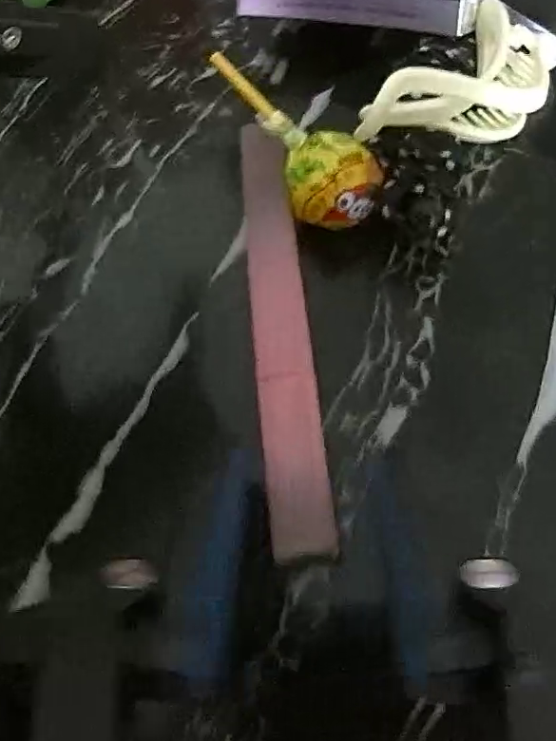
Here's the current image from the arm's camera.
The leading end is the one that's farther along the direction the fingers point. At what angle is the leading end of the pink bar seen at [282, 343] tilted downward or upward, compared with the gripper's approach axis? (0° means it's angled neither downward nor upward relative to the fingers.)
43° upward
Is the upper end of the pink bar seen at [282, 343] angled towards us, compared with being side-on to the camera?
No
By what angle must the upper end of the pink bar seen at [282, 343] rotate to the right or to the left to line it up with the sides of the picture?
Turn it 6° to the right
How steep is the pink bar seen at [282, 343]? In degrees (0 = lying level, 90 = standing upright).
1°
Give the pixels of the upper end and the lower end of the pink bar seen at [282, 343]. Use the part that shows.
[262, 123] and [304, 562]
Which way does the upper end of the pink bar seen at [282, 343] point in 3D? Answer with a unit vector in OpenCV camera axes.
(-0.08, -0.89, 0.44)
